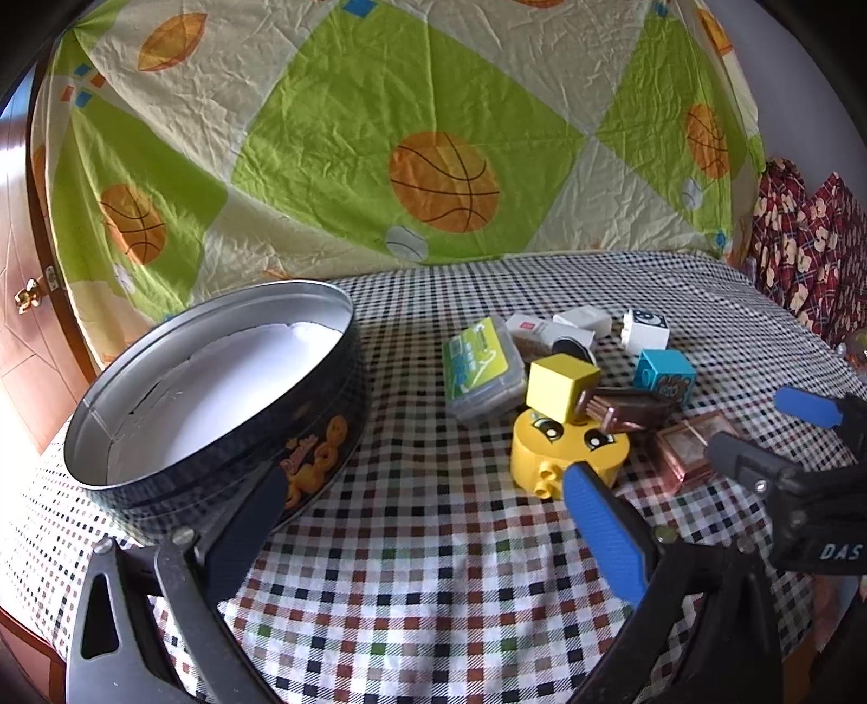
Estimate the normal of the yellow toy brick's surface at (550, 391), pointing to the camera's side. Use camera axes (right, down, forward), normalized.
[-0.73, 0.21, -0.65]
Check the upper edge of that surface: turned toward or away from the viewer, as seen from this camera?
toward the viewer
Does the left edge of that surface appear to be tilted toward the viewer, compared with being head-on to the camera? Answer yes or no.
no
